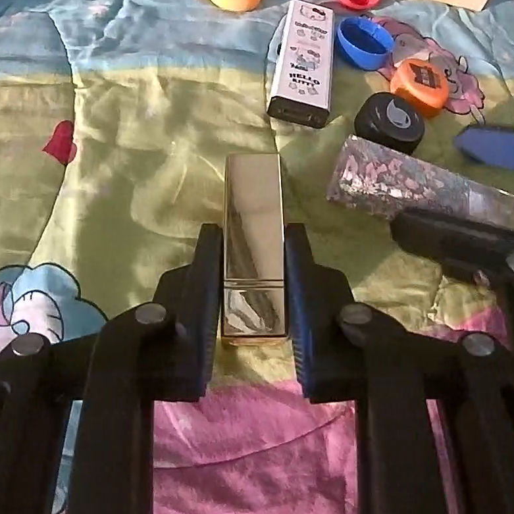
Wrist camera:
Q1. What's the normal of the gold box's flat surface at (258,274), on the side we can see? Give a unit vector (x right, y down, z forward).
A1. (0.04, -0.24, -0.97)

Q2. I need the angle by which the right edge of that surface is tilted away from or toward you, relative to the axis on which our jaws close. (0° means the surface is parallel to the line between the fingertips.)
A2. 1° away

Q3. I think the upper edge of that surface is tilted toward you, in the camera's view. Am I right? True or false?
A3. False

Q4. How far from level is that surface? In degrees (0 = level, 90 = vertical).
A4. 12°

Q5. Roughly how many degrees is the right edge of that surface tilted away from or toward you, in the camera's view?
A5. 3° away

